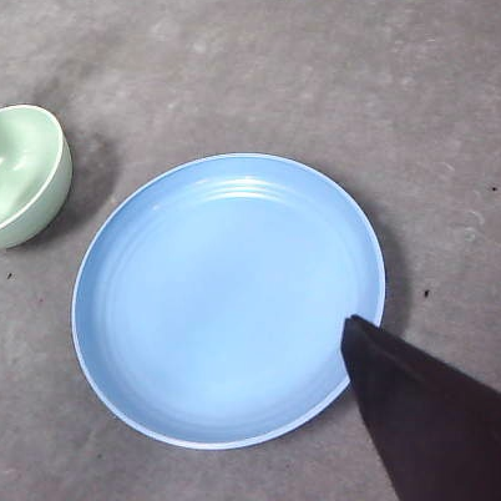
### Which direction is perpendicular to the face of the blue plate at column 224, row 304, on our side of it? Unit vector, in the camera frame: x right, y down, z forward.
x=-0.20, y=-0.46, z=-0.86

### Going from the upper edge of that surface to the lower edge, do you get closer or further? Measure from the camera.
Closer

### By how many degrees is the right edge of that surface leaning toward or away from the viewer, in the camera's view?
Toward the viewer by 15 deg

